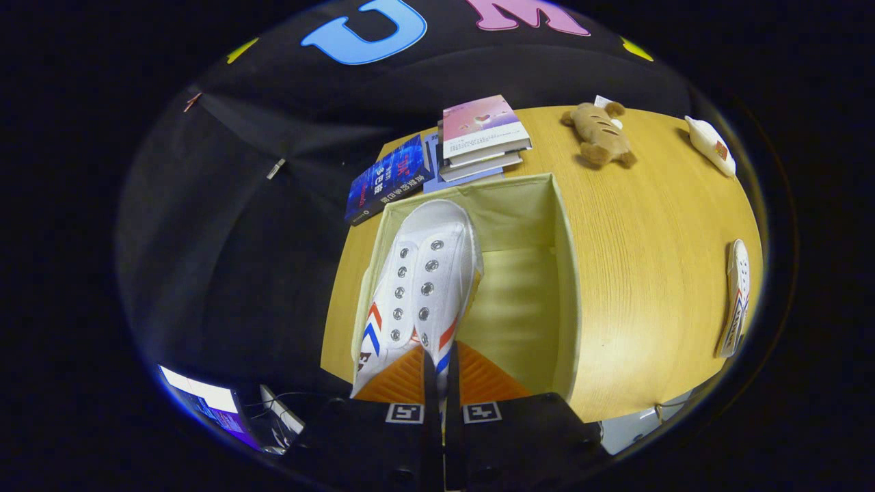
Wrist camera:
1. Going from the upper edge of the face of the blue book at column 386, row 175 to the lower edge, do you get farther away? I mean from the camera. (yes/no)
No
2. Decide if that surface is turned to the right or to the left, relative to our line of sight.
To the left
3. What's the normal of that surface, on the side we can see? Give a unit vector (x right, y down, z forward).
x=-0.57, y=-0.33, z=-0.75
